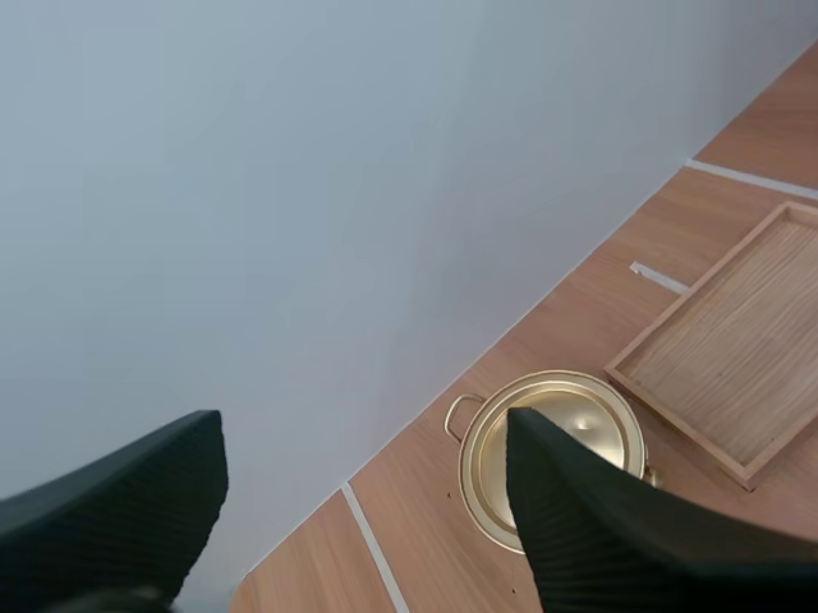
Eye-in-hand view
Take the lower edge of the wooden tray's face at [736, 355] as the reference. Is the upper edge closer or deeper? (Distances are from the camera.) Deeper
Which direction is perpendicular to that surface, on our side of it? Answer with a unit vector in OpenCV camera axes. [-0.54, -0.57, -0.62]
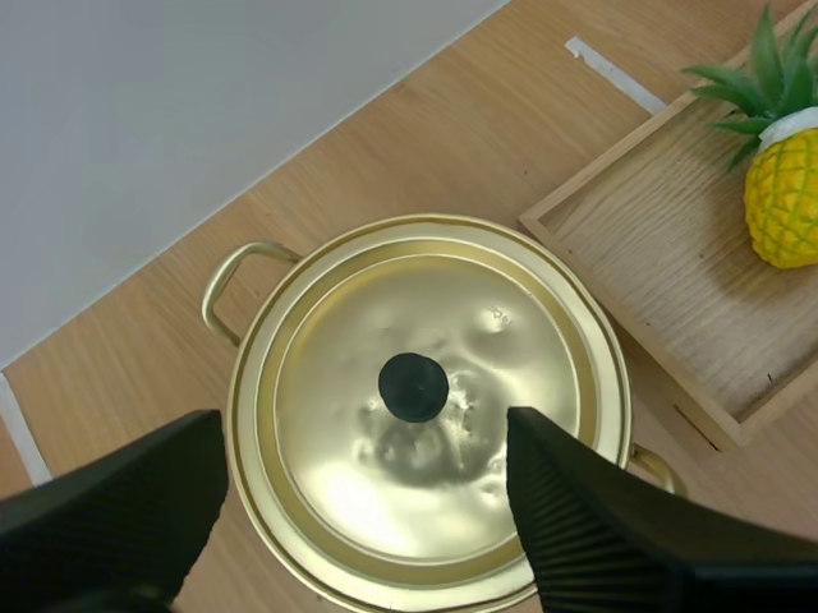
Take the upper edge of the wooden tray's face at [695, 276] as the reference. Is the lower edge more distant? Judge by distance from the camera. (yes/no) No
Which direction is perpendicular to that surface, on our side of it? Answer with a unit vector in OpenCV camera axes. [-0.15, -0.30, -0.94]
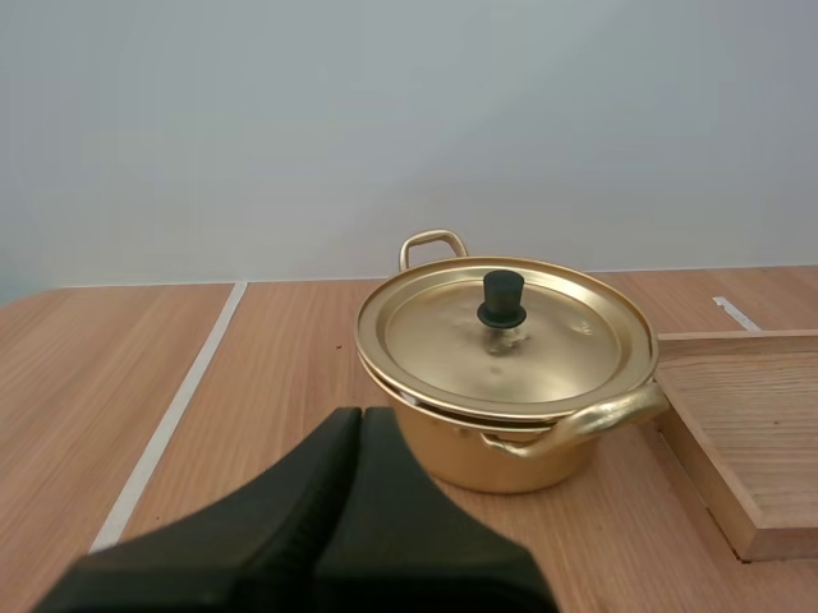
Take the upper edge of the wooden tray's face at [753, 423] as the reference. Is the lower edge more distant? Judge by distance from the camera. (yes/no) No
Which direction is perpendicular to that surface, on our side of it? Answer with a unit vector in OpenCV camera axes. [-0.02, -0.86, -0.51]
